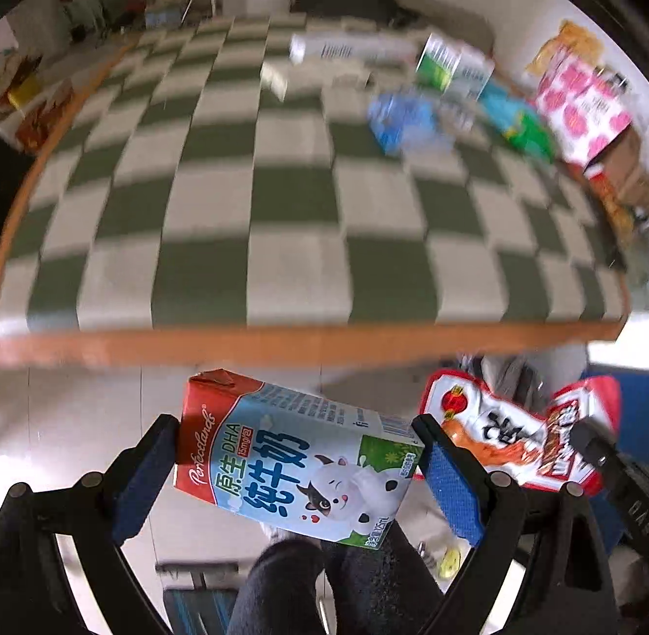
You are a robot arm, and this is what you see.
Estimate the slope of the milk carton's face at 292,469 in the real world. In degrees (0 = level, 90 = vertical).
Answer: 16 degrees
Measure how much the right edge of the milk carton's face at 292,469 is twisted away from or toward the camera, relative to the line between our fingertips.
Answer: toward by 8 degrees
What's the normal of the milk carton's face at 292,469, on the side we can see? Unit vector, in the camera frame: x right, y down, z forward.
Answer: x=-0.01, y=-0.06, z=-1.00
